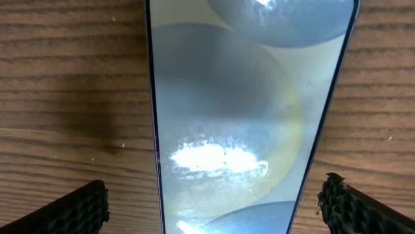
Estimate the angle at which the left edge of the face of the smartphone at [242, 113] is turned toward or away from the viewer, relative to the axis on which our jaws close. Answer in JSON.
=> {"direction": "none", "degrees": 0}
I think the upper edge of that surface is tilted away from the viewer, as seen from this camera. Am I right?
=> No
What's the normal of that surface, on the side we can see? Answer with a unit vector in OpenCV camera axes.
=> x=-0.01, y=0.43, z=-0.90
